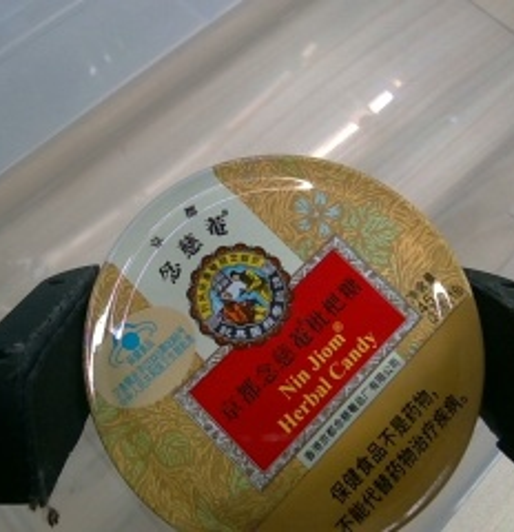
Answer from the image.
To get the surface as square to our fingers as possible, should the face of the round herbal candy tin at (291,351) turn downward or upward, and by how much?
turn it downward by 28 degrees
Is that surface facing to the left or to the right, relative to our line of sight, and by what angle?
to the right by 8 degrees
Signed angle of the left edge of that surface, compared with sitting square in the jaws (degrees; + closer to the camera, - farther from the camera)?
2
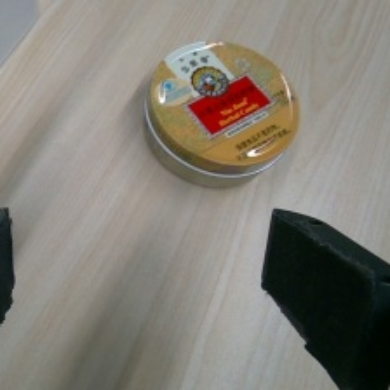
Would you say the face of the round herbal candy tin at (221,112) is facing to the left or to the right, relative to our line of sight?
to the right
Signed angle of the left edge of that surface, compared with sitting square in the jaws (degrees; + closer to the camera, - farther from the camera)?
4
